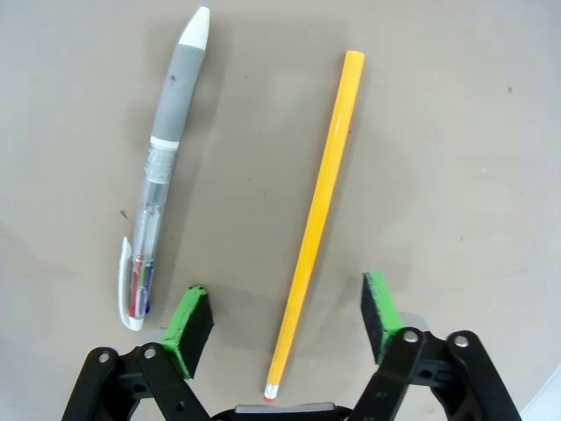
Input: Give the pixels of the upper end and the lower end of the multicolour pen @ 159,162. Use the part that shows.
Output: 209,1 and 132,330
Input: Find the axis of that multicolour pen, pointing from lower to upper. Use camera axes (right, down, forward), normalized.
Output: [0.33, -0.89, -0.31]
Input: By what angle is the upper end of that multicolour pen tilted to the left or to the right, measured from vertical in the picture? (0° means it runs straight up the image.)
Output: right by 13 deg
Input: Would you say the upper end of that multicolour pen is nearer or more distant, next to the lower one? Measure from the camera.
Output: nearer
